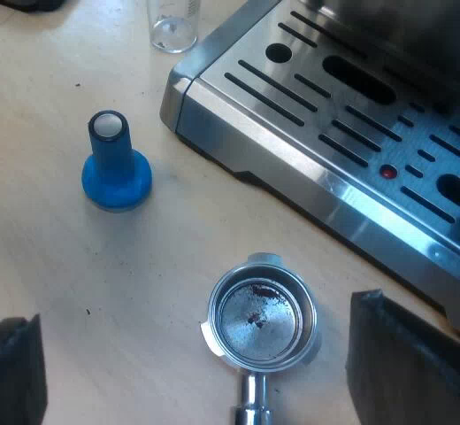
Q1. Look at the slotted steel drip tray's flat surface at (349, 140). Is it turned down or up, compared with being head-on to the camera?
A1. Up

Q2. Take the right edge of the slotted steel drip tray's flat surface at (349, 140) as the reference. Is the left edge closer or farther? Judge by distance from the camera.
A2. Closer

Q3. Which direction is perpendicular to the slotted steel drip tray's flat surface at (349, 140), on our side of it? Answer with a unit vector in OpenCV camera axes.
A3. x=0.09, y=-0.46, z=-0.88

